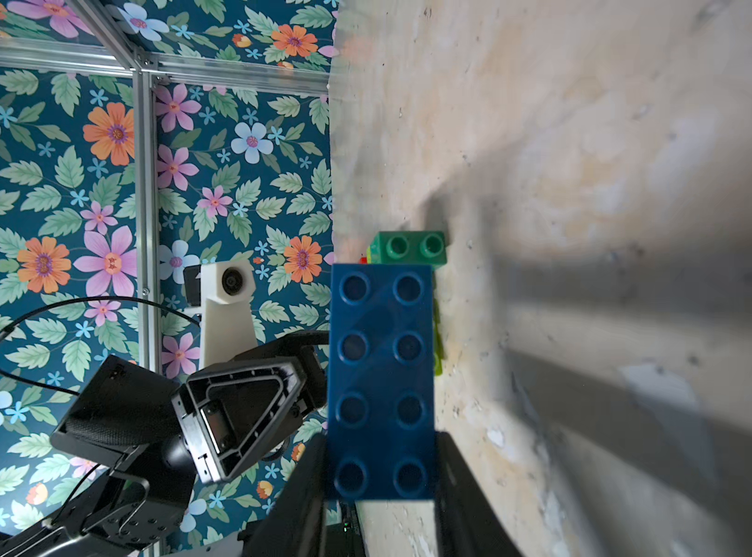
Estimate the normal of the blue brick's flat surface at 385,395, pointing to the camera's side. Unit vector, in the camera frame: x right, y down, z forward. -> x=0.01, y=-0.23, z=-0.97
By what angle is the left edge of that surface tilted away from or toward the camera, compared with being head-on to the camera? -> 2 degrees toward
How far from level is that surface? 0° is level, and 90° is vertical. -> 77 degrees
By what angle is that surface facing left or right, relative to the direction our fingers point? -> 0 degrees
